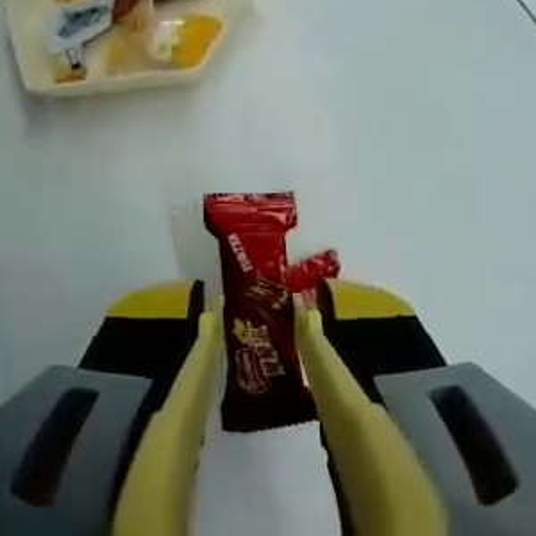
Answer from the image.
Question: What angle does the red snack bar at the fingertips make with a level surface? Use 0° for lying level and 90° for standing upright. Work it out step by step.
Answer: Ends: upper (251,192); lower (268,430)
Axis, lower to upper (right, down, forward): x=-0.07, y=-0.98, z=0.16
Up: x=0.04, y=-0.14, z=-0.99
Result: 1°

